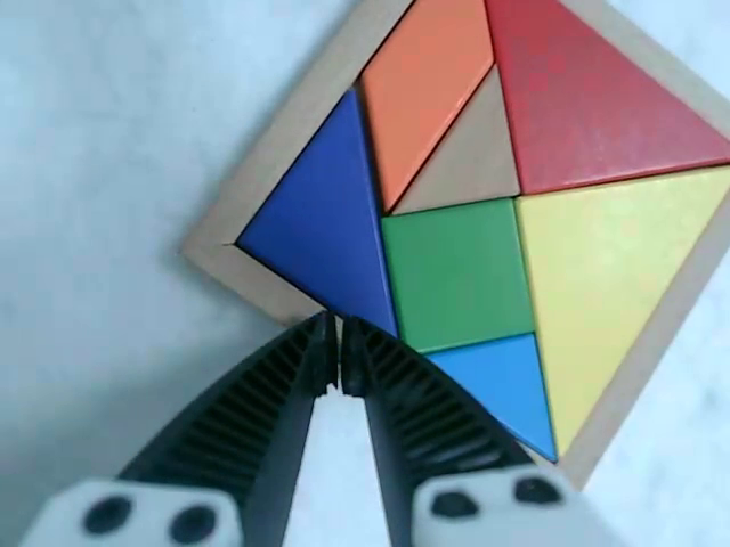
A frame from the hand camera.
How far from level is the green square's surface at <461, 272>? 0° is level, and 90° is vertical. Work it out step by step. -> Normal (right, down, forward): x=0.08, y=-0.03, z=-1.00
Up: x=0.11, y=-0.05, z=-0.99
Result: 2°.
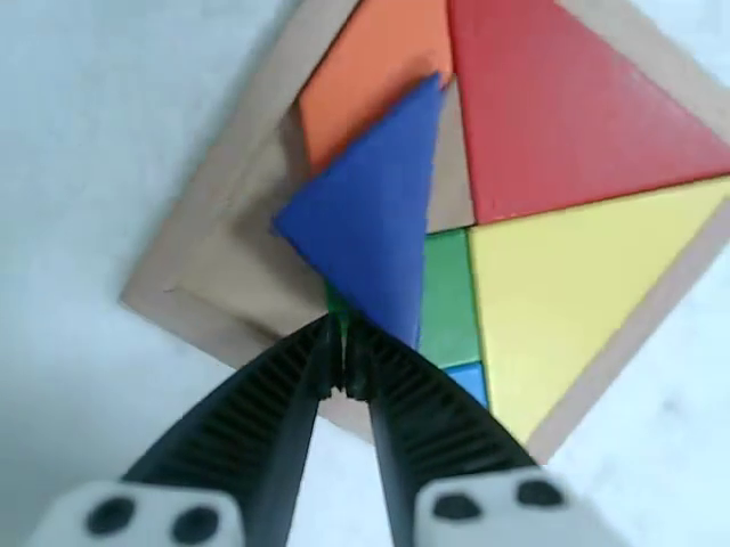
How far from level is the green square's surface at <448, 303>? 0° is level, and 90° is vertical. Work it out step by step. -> Normal (right, down, forward): x=0.02, y=0.20, z=-0.98
Up: x=-0.01, y=0.19, z=-0.98
Result: 2°.
